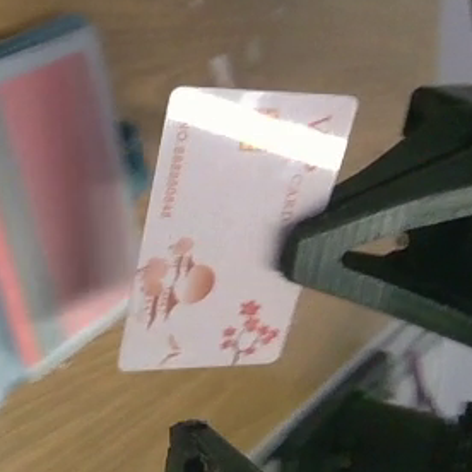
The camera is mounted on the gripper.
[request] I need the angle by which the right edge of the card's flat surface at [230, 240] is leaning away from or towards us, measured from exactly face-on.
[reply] away from us by 27°
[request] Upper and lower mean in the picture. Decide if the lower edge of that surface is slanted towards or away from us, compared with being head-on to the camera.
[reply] away from us
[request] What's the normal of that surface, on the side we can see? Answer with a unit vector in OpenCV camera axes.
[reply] x=0.41, y=0.42, z=-0.81
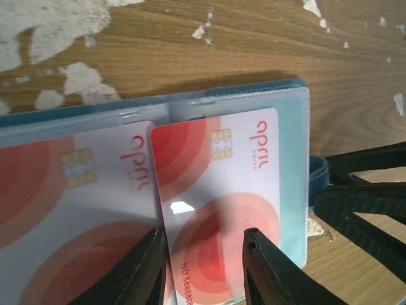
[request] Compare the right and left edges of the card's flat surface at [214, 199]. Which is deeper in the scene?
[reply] the right edge
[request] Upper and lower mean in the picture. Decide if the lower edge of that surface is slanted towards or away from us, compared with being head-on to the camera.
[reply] away from us
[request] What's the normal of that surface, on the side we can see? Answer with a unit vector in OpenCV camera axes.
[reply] x=0.42, y=0.19, z=-0.89
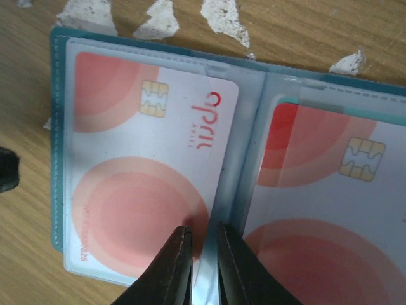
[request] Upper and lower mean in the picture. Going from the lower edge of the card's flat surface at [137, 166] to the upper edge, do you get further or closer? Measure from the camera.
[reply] closer
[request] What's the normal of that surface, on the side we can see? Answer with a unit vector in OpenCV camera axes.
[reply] x=-0.19, y=0.24, z=-0.95
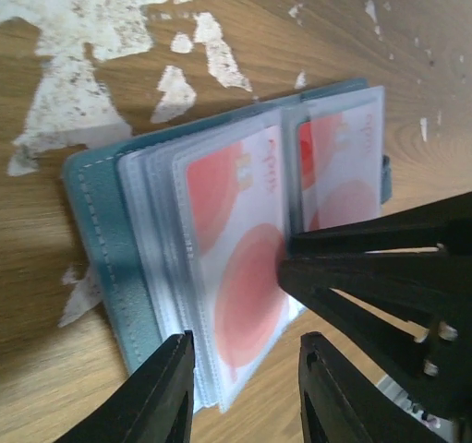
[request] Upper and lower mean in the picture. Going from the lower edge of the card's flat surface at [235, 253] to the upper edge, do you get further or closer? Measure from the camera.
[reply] closer
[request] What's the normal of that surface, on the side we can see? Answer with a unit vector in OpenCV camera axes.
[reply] x=0.80, y=0.15, z=-0.58
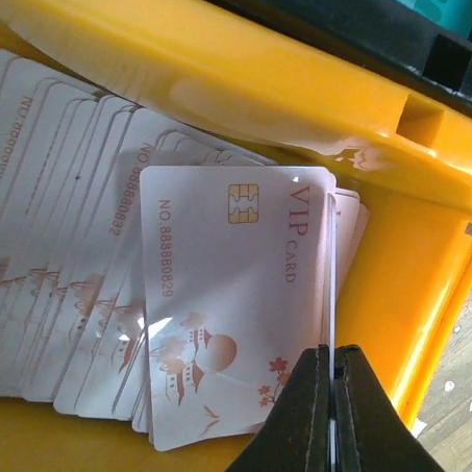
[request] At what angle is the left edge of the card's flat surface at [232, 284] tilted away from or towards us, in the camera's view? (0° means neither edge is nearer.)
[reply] towards us by 7°
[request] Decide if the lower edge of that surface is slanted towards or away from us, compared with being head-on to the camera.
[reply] away from us
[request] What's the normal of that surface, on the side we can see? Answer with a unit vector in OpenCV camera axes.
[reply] x=0.11, y=0.28, z=-0.95
